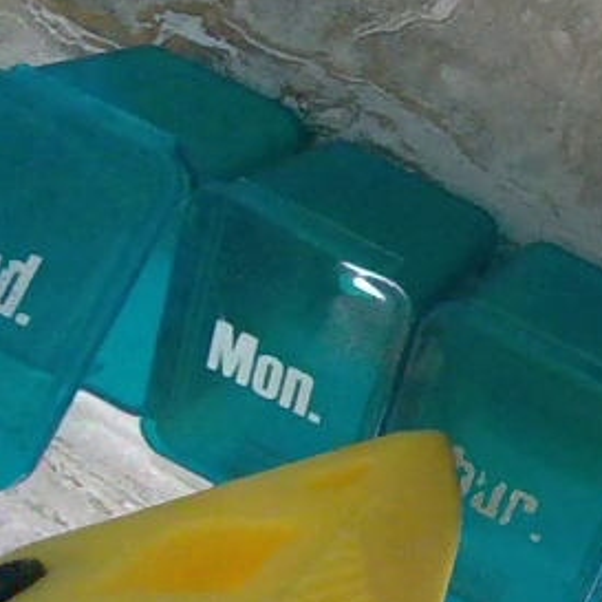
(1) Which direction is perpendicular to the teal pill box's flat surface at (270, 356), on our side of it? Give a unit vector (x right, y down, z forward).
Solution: x=-0.56, y=0.42, z=-0.72
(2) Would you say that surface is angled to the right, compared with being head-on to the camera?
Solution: no
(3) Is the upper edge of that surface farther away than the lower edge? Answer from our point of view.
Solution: no
